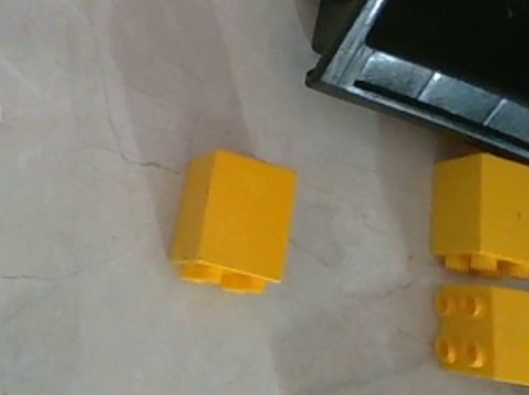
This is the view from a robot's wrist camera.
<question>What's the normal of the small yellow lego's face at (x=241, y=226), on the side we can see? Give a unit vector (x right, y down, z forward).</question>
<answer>(0.39, -0.10, -0.91)</answer>
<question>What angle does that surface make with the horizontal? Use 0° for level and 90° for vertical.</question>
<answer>1°</answer>
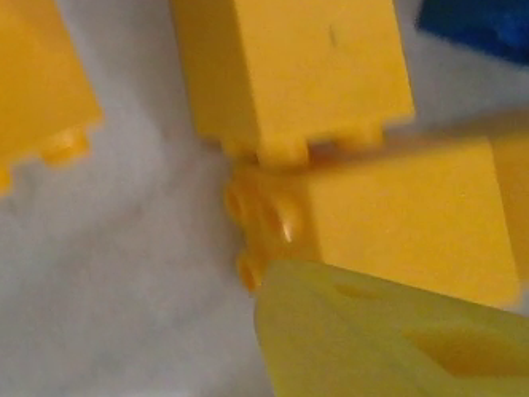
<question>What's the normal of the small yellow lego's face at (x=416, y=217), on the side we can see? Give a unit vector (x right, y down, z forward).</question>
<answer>(0.45, 0.15, -0.88)</answer>
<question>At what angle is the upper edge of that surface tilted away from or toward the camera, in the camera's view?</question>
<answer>Toward by 12°</answer>
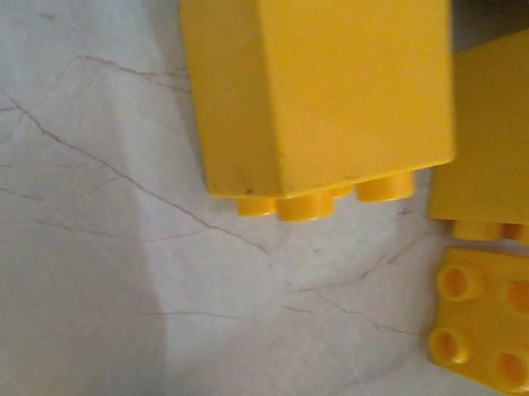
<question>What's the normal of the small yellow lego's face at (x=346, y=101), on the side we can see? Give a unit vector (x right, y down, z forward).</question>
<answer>(0.45, 0.03, -0.89)</answer>
